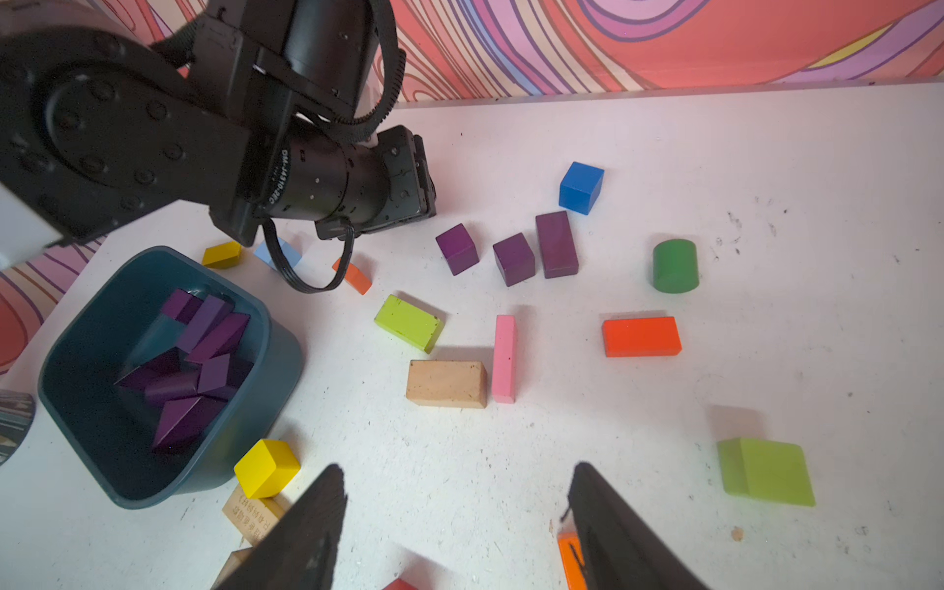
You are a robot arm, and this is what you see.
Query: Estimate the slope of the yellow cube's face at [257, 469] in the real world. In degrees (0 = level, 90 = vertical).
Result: 3 degrees.
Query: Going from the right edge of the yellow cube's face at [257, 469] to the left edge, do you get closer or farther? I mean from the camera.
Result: Farther.
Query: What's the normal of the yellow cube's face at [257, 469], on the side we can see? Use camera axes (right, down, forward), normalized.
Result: (-0.17, -0.40, -0.90)
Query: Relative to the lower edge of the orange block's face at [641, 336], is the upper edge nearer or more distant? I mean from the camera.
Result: More distant.
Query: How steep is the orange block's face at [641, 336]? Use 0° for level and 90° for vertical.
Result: 4 degrees.
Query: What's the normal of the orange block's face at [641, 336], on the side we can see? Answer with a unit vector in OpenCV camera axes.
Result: (-0.20, -0.39, -0.90)
